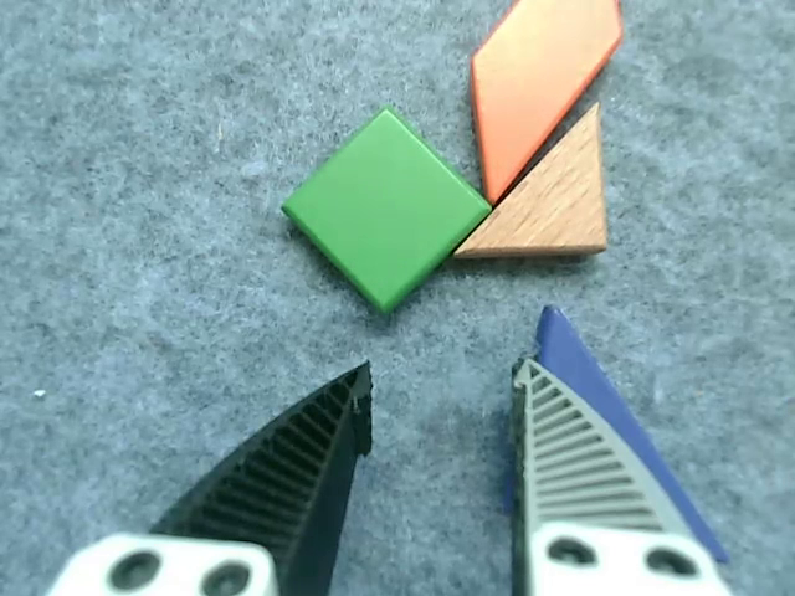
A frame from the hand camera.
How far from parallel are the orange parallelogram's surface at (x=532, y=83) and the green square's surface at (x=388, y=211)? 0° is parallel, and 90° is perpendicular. 3°
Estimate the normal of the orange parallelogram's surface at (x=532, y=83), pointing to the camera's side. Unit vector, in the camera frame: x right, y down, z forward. (-0.06, -0.06, -1.00)
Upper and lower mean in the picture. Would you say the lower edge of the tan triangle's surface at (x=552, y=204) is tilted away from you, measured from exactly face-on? no
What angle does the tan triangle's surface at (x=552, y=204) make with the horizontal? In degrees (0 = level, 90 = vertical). 1°
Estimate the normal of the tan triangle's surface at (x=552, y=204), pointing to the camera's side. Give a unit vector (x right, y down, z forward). (-0.03, -0.11, -0.99)
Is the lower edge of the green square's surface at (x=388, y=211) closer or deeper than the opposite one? closer
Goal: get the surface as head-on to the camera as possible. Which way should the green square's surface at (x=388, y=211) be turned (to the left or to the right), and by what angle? turn it to the right by 3°
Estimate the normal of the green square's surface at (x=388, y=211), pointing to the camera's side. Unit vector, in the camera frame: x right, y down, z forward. (-0.04, -0.10, -0.99)
